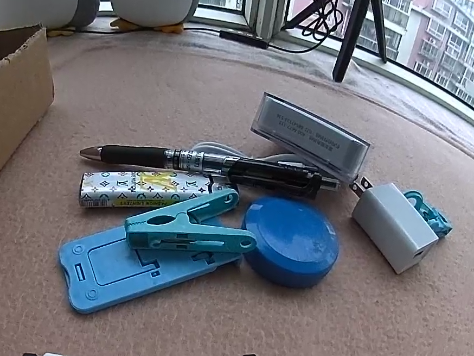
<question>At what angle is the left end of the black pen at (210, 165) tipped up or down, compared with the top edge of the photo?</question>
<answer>9 deg up.</answer>
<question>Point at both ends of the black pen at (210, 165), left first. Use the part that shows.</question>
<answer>(80, 150) and (338, 191)</answer>
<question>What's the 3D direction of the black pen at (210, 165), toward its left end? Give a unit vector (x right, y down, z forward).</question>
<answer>[-0.99, -0.16, 0.06]</answer>
